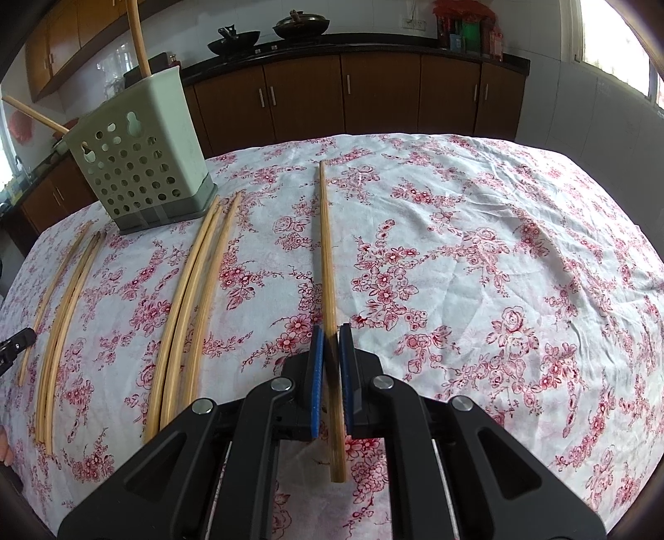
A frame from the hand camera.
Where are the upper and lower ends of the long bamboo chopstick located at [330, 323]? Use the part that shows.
[322, 160] and [339, 482]
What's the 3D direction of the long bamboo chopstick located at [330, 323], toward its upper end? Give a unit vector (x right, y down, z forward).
[-0.05, -0.76, 0.65]
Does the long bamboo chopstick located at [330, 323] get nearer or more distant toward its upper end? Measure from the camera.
More distant.
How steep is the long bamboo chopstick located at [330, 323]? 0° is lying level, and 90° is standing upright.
1 deg.
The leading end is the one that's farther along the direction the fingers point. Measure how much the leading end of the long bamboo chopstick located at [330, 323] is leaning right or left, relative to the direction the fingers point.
3 deg left.
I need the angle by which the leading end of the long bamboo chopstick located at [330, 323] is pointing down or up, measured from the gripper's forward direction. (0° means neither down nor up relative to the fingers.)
35 deg up.
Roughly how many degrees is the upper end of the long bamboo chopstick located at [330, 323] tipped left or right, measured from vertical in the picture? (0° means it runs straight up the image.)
3 deg left.
